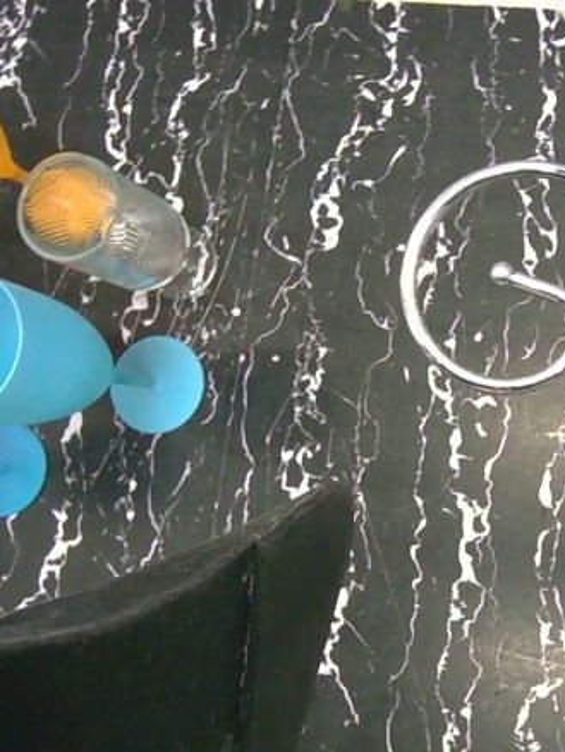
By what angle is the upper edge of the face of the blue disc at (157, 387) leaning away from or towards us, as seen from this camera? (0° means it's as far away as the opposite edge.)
7 degrees away
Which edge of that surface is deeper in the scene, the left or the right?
left
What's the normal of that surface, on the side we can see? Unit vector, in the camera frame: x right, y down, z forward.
x=-0.44, y=-0.12, z=-0.89
